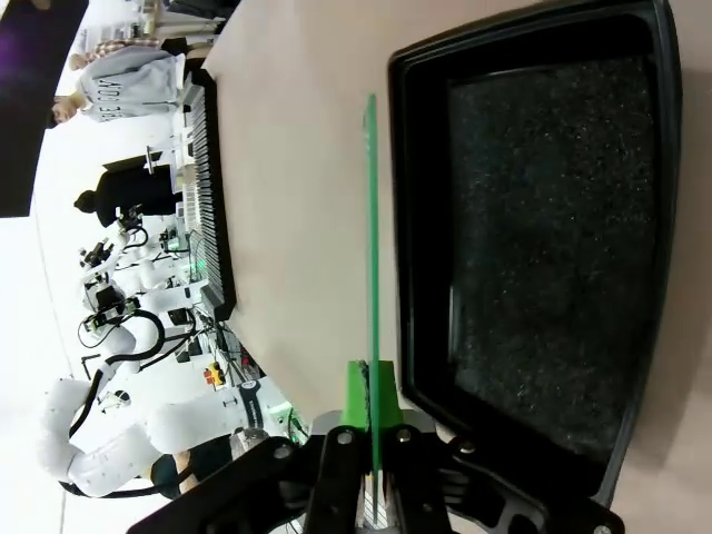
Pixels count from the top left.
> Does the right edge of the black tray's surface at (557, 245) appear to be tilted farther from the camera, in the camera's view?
no
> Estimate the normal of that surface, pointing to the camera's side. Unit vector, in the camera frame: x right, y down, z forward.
x=-0.88, y=0.15, z=-0.46
